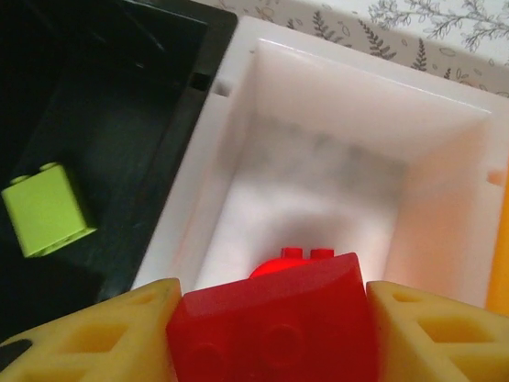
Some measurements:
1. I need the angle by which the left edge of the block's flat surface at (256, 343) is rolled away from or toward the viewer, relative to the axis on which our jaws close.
6 deg toward the viewer
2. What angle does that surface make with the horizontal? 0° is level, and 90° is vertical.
8 deg
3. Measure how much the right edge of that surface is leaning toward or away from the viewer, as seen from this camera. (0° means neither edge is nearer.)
4 deg away from the viewer
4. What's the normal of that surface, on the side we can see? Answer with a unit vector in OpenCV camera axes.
(0.05, -0.04, -1.00)
